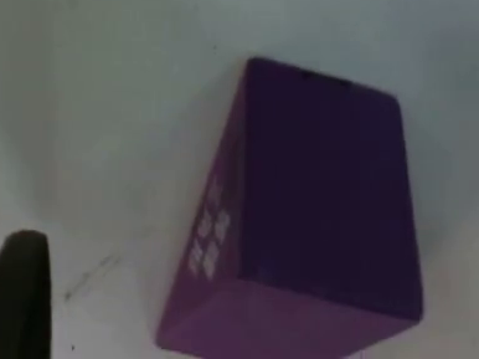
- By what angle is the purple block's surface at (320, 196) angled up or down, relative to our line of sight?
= 29° up
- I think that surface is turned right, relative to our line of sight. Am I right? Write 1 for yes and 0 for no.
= 1
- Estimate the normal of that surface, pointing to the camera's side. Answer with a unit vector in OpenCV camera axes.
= x=0.32, y=-0.46, z=-0.83
